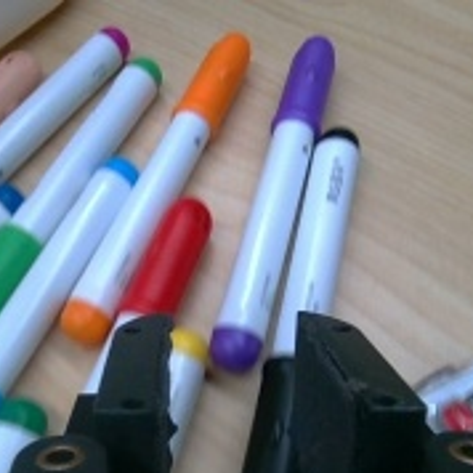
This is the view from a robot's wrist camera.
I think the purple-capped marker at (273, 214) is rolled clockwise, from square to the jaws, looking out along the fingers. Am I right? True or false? true
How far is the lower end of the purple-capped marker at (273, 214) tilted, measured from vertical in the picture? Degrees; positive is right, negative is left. -15
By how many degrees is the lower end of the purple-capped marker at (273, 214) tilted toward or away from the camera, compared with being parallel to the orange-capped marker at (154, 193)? 1 deg toward
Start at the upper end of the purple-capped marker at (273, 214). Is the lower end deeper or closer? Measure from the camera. closer
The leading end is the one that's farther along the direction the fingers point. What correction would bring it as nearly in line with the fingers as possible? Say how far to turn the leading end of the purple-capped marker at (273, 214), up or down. turn it 47 deg down
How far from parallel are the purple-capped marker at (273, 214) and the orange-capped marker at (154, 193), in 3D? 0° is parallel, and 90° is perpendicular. 8 deg
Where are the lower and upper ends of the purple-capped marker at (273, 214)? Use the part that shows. (231, 371) and (320, 37)
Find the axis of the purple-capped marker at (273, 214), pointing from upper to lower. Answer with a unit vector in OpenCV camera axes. (-0.23, 0.80, -0.55)
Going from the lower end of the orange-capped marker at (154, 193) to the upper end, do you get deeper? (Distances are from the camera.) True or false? true
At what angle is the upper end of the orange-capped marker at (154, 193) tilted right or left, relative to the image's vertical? 29 deg right
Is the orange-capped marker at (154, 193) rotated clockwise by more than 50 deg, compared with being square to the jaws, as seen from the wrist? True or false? false
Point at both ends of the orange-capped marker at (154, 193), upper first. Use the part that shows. (243, 35) and (72, 338)
